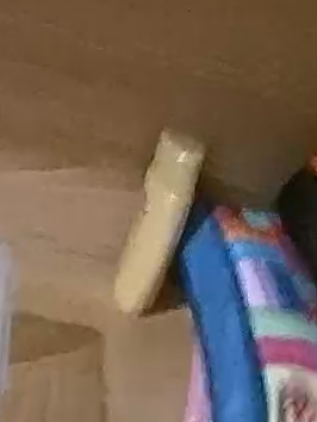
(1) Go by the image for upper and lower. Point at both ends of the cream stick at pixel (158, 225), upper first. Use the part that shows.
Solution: (184, 135) and (126, 313)
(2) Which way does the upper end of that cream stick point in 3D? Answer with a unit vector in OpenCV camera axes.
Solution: (0.29, -0.85, -0.45)
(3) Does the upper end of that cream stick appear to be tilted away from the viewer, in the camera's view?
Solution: Nope
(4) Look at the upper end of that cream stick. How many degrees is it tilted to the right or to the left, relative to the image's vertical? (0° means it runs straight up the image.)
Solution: Right by 18 degrees
